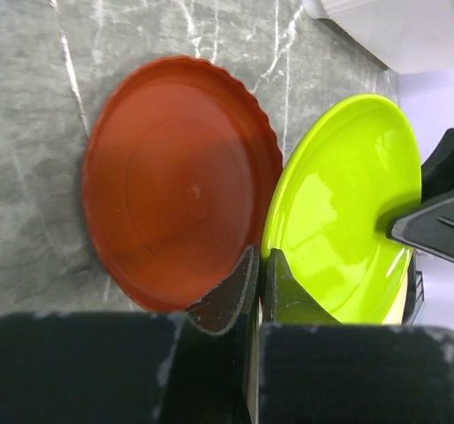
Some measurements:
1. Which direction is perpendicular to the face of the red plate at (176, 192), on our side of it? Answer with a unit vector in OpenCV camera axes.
[0.72, 0.00, -0.69]
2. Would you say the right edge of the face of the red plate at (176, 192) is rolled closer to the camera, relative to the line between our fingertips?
No
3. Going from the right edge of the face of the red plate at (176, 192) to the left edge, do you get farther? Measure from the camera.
No
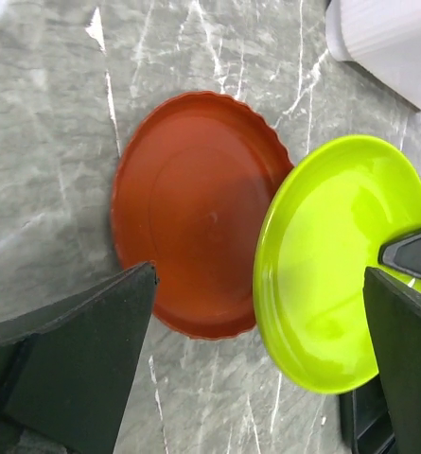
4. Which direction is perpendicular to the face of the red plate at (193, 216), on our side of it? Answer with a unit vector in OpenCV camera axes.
[0.63, -0.03, -0.78]
